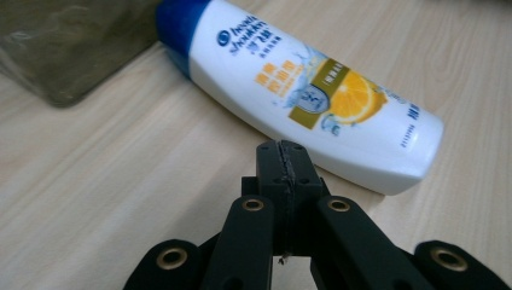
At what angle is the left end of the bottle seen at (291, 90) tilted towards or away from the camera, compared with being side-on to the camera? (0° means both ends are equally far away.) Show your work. Ends: left (158, 6); right (424, 174)
Axis, right to left (right, down, forward): (-0.81, -0.56, 0.17)
Result: Away from the camera by 13°.
